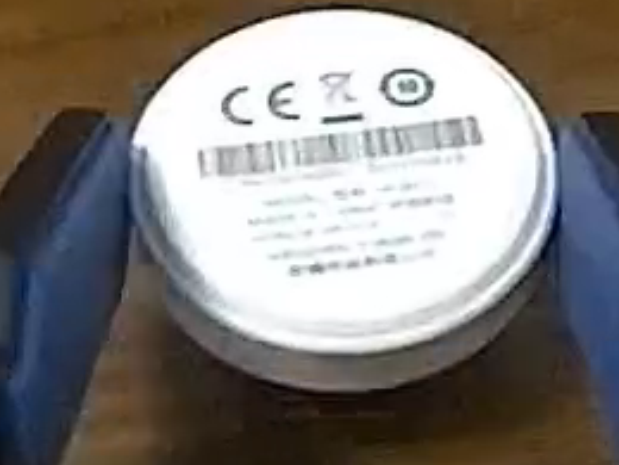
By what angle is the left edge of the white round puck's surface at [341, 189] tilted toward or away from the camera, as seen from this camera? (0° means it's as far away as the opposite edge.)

Away from the camera by 3 degrees

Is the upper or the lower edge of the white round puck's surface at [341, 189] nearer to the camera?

The lower edge

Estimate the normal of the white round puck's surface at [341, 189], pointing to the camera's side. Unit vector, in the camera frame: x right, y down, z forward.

[-0.05, -0.62, -0.78]

